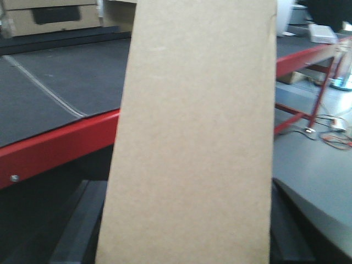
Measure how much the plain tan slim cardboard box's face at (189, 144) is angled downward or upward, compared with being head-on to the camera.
upward by 4 degrees
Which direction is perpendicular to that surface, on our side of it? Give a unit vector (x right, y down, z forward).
(-0.04, -0.12, -0.99)
